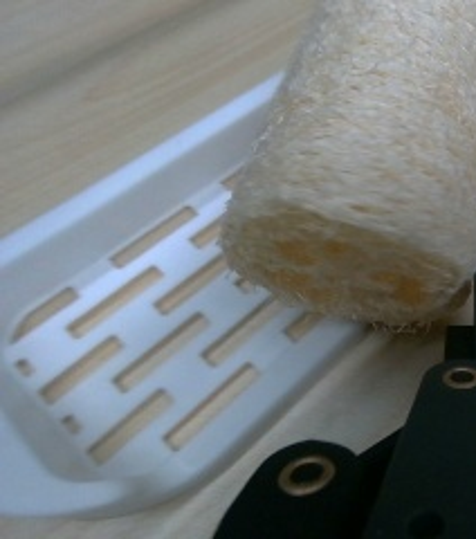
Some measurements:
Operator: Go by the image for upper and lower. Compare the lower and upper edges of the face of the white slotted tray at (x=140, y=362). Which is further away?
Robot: The upper edge
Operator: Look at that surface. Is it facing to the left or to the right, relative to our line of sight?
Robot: To the left
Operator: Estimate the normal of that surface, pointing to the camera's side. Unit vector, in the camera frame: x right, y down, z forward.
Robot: x=-0.30, y=-0.44, z=-0.84
